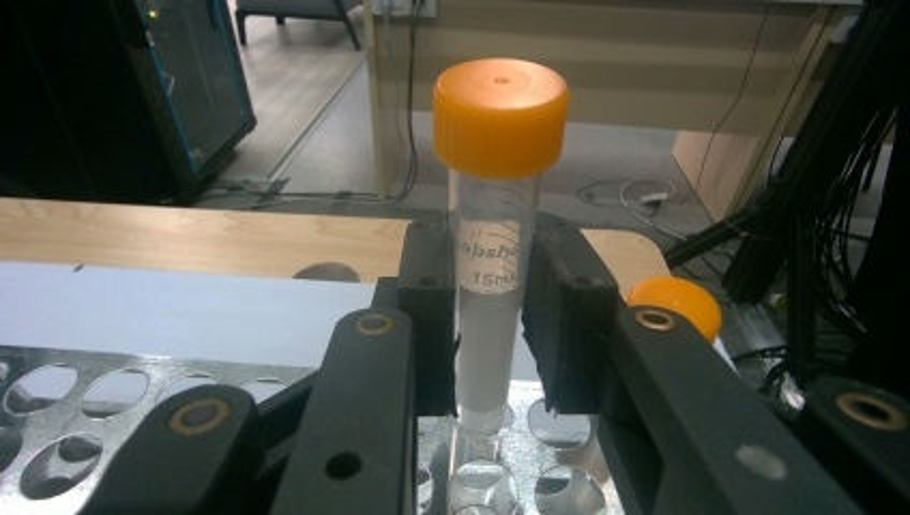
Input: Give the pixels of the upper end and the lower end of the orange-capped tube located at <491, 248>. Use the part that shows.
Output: <503, 59> and <479, 434>
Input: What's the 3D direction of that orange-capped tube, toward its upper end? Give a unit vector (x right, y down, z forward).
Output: x=-0.01, y=-0.69, z=-0.72
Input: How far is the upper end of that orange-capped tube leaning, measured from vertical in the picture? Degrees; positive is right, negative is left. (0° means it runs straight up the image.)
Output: 4
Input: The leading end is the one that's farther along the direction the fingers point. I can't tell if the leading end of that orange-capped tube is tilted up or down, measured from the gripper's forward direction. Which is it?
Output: Down
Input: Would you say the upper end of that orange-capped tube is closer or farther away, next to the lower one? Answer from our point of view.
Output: Closer
